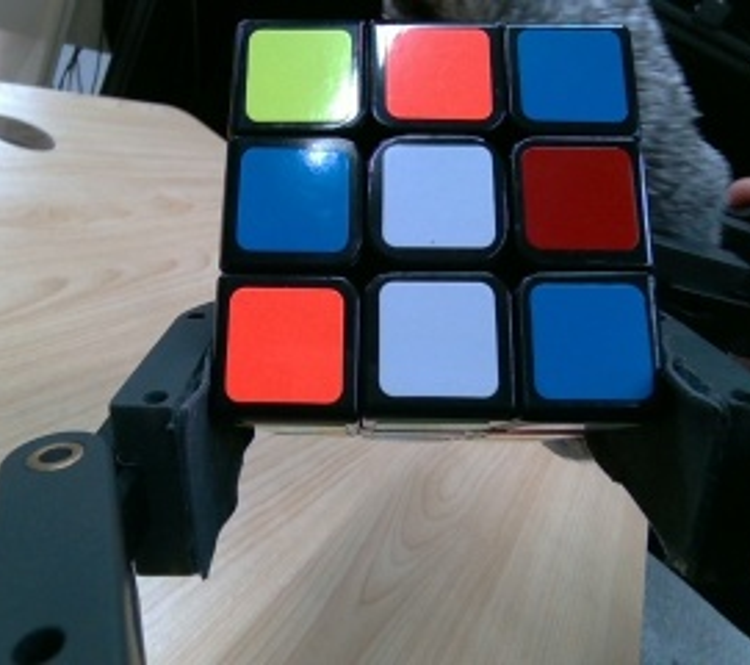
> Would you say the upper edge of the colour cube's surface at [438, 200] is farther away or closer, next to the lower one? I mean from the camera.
farther away
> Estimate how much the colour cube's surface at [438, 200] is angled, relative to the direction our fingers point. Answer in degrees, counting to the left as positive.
2
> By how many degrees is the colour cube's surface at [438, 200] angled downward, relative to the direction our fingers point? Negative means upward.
-30
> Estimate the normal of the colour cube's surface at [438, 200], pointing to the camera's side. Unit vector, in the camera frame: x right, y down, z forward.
x=0.00, y=-0.20, z=-0.98
